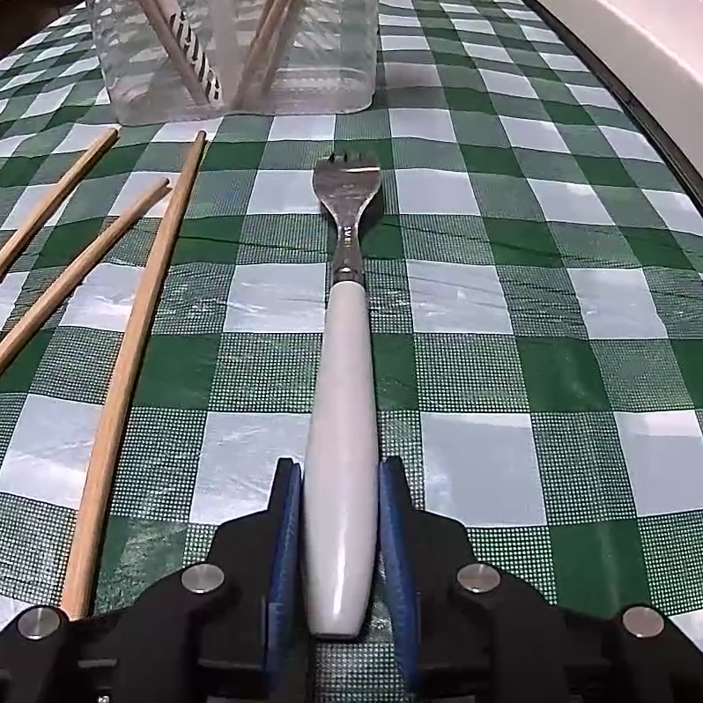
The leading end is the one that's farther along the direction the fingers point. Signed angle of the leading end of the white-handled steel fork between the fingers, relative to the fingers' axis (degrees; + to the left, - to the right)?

-2

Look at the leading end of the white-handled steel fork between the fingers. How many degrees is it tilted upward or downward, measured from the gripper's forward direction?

33° up

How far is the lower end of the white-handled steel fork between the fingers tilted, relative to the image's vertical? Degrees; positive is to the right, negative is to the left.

-1

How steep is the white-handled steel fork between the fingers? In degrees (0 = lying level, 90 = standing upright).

3°

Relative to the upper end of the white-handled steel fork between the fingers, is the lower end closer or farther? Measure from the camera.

closer

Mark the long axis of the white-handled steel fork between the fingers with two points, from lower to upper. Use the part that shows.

(x=337, y=640) and (x=348, y=155)

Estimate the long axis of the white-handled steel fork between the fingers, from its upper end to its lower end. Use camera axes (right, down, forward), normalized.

x=-0.01, y=0.75, z=-0.67

